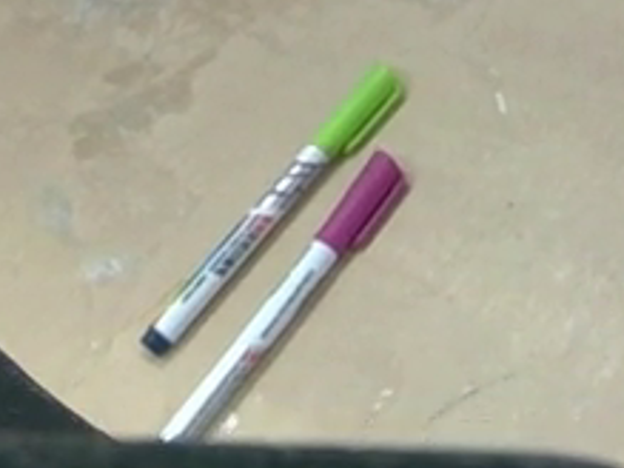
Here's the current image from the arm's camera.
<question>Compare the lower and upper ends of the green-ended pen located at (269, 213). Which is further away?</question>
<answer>the upper end</answer>
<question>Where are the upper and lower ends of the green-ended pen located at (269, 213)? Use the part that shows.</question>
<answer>(395, 72) and (147, 348)</answer>
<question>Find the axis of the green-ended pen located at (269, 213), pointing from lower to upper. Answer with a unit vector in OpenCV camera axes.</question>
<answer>x=0.63, y=-0.75, z=0.19</answer>
